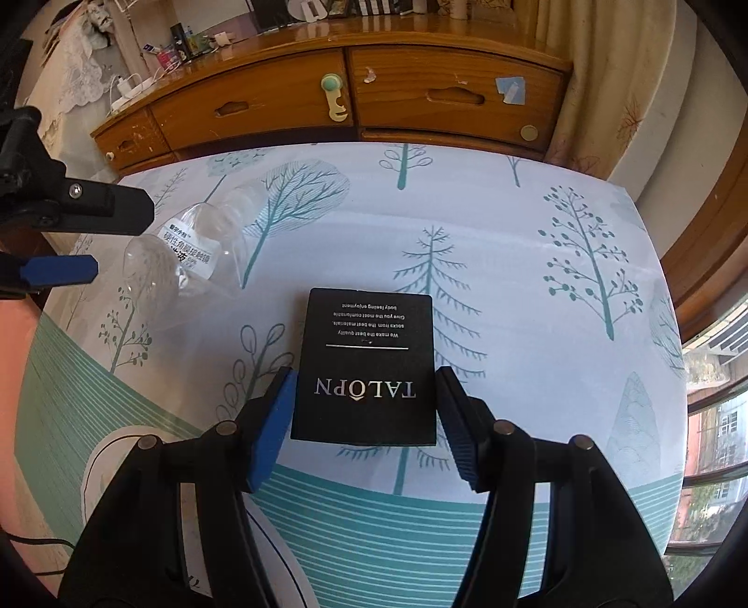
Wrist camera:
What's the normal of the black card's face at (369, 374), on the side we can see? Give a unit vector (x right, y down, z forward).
[0.00, -0.47, -0.88]
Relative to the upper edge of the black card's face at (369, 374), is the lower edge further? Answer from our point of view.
no
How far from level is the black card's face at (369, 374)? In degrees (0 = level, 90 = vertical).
5°
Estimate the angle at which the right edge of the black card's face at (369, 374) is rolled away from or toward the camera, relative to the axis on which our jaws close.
toward by 2°
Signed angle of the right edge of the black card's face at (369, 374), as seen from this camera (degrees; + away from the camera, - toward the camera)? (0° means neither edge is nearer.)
-1
